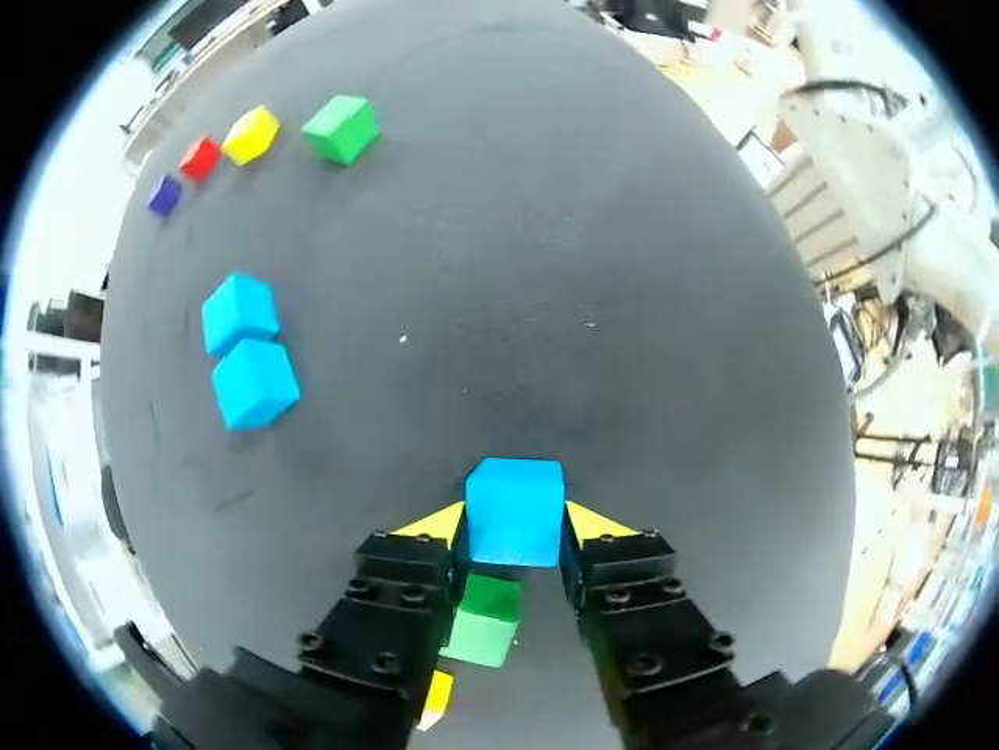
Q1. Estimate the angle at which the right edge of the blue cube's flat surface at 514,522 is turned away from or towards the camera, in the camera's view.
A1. towards by 3 degrees

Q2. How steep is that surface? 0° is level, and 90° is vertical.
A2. 2 degrees

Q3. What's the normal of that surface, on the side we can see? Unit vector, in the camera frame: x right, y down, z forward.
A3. [-0.10, -0.06, -0.99]

